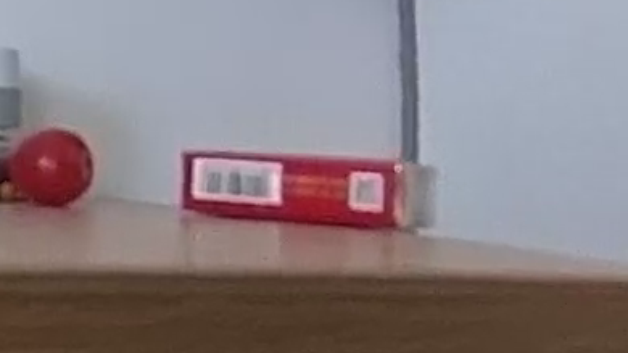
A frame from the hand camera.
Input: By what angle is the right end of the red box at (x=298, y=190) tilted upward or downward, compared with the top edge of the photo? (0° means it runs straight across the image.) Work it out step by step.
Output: Ends: right (x=418, y=199); left (x=178, y=182)
Result: downward by 4°
